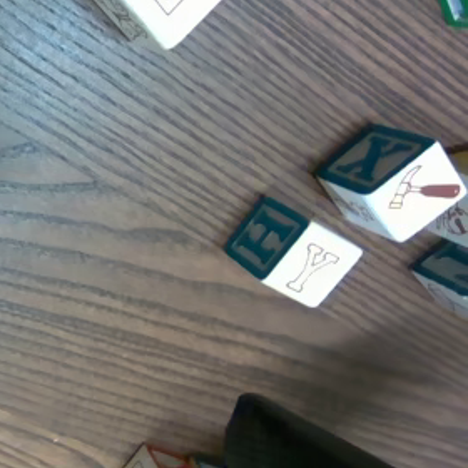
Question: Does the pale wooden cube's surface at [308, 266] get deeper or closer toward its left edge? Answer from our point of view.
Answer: closer

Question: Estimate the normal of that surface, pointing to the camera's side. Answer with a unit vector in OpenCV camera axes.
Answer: (0.52, 0.40, -0.76)

